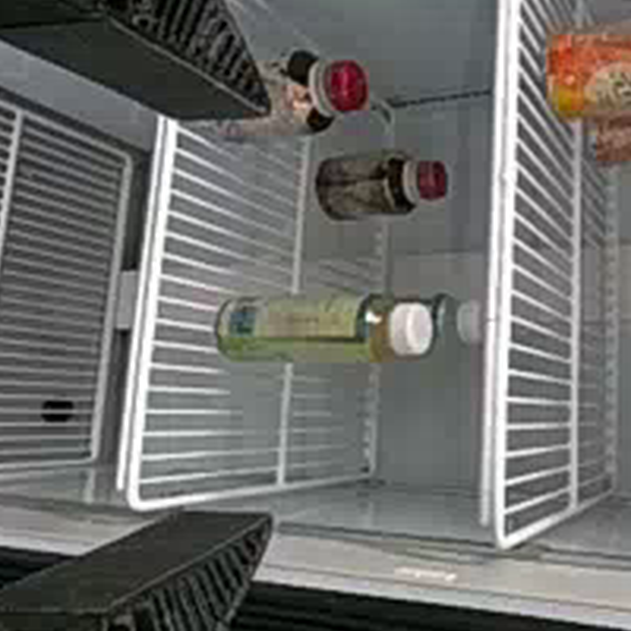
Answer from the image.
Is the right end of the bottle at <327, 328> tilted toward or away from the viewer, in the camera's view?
Toward the viewer
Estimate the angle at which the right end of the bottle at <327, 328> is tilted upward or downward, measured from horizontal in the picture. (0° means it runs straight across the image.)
1° downward
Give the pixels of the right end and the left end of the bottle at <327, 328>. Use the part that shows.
<430, 330> and <216, 327>
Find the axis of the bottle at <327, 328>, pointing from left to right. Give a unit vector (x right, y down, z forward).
x=0.86, y=0.01, z=-0.51
